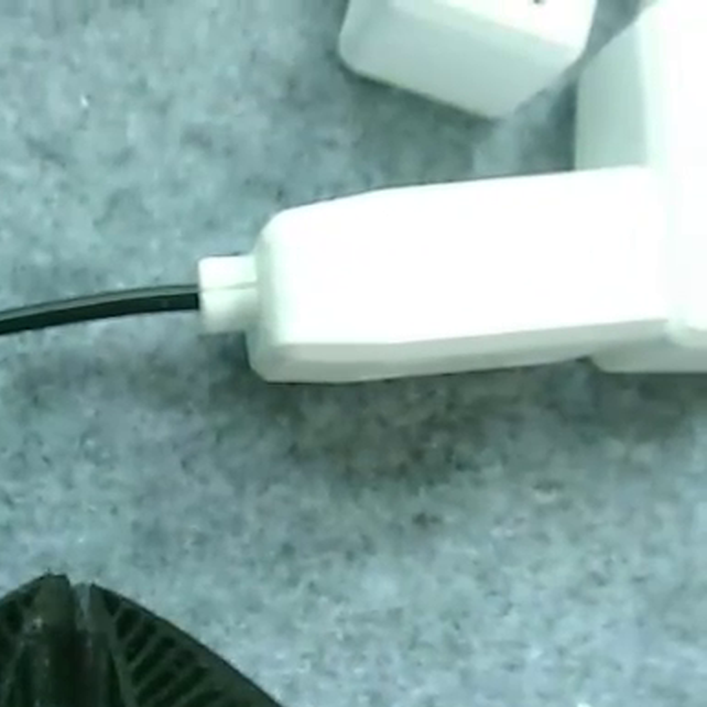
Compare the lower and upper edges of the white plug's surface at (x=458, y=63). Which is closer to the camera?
The upper edge.
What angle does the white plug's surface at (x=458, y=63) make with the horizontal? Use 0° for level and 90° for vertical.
83 deg.
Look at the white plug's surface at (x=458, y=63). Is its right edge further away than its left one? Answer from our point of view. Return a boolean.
False
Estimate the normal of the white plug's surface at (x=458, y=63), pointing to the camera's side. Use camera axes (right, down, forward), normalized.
(-0.20, 0.93, -0.32)
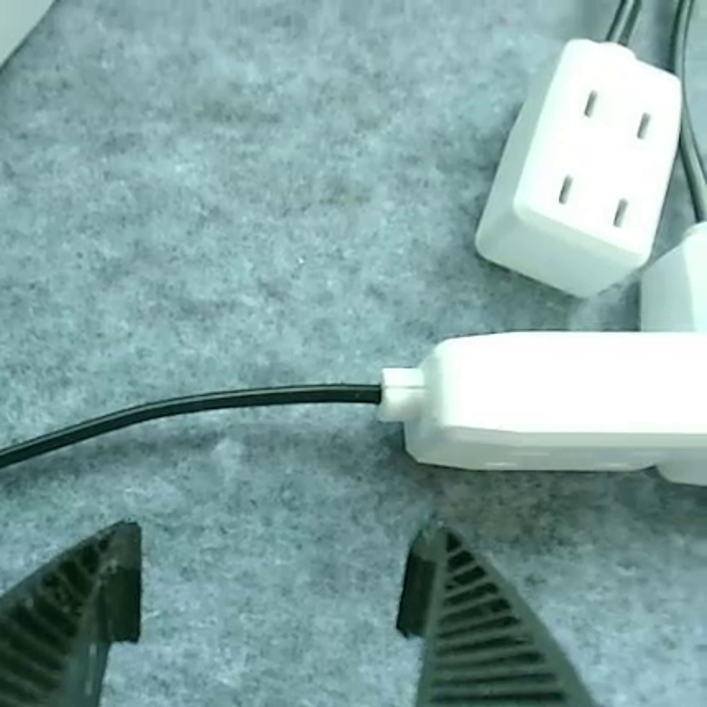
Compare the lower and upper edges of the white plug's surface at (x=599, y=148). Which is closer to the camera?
The lower edge.
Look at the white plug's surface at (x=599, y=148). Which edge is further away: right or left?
The right edge.
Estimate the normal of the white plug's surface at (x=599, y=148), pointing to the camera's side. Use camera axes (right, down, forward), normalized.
(0.28, -0.29, -0.92)
